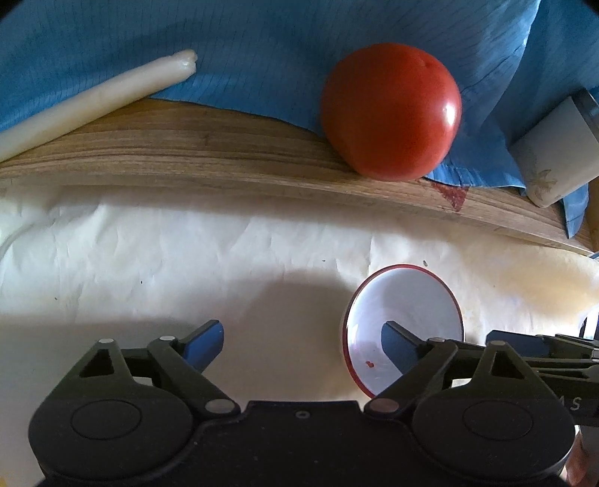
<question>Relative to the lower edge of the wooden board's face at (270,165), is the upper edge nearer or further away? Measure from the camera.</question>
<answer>further away</answer>
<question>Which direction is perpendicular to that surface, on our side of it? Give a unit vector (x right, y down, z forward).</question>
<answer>[0.20, -0.27, -0.94]</answer>
